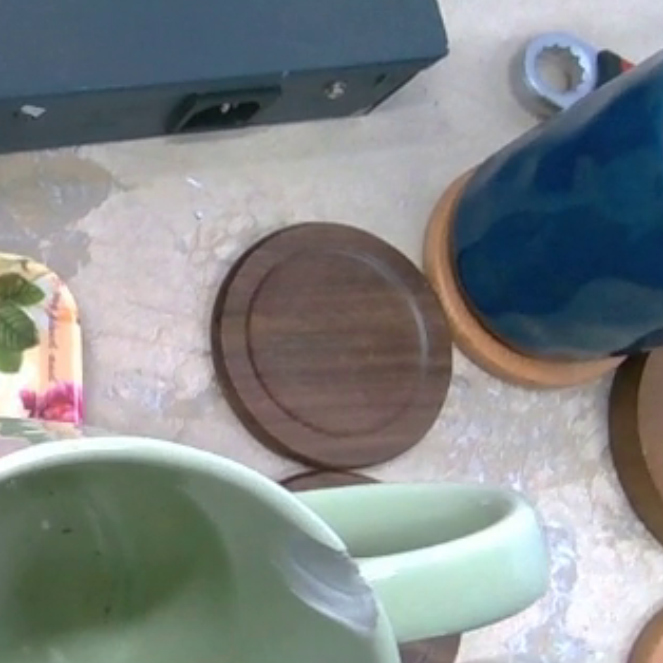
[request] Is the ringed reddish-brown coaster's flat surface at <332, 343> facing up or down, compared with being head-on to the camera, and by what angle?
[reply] 17° up
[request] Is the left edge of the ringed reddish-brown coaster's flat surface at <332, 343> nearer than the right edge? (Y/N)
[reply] Y
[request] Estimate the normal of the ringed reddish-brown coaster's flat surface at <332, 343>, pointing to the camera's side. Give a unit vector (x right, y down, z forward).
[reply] (0.54, -0.26, -0.80)
